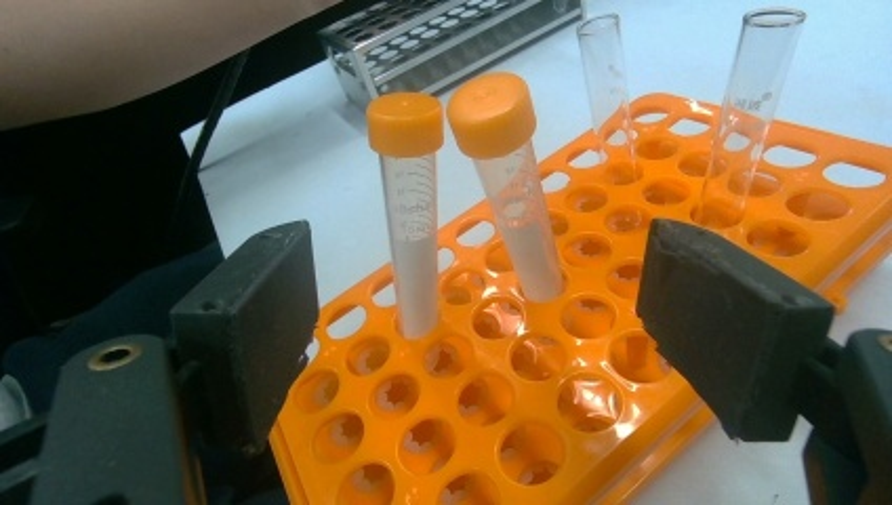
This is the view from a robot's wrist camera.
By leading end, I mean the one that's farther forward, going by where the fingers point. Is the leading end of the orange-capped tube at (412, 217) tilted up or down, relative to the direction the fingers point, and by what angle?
down by 68 degrees

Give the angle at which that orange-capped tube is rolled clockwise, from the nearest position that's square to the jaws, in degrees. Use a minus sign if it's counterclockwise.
0

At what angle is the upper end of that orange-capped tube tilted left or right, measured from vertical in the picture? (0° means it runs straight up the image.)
left by 3 degrees

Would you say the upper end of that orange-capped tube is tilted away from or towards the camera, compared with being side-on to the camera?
towards the camera

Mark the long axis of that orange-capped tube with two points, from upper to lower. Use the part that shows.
(405, 93) and (418, 337)

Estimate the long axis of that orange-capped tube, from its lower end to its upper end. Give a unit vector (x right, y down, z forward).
x=0.00, y=-0.77, z=-0.64

